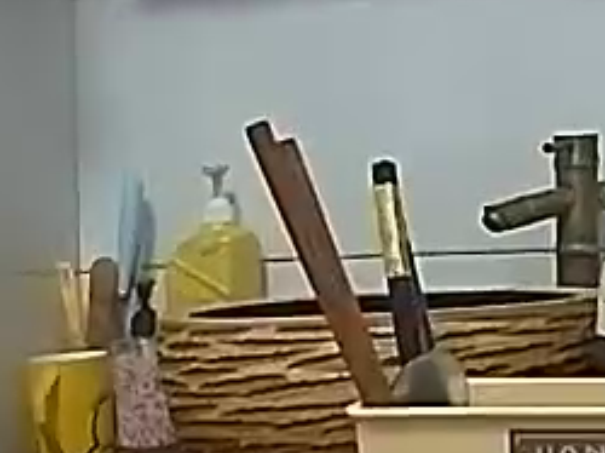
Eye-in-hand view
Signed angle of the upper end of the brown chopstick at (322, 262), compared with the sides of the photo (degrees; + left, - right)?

22

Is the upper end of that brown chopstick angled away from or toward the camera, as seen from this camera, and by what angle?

5° away

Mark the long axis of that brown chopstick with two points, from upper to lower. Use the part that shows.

(264, 118) and (381, 405)

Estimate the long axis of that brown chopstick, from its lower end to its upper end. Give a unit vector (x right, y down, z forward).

(-0.38, -0.92, 0.12)

